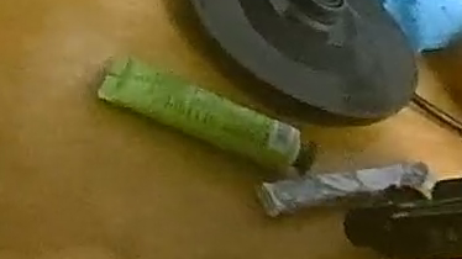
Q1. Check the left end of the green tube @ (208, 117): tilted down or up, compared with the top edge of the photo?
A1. Up

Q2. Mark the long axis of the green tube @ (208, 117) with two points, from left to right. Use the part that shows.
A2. (103, 73) and (311, 164)

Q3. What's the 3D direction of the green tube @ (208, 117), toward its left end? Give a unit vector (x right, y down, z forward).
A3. [-0.92, -0.40, -0.01]

